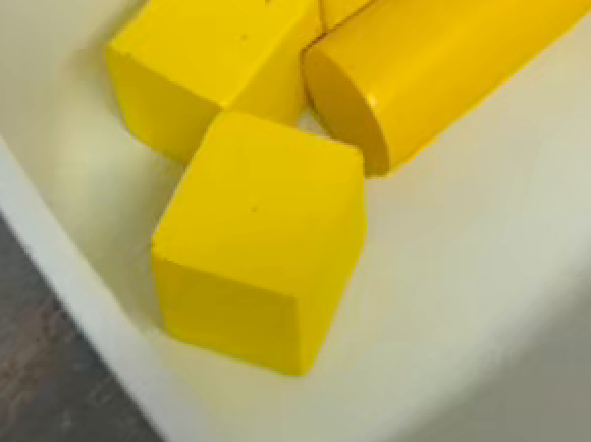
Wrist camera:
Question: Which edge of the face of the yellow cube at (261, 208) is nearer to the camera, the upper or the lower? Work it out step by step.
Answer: Normal (right, down, forward): [-0.06, -0.47, -0.88]
Result: The lower edge

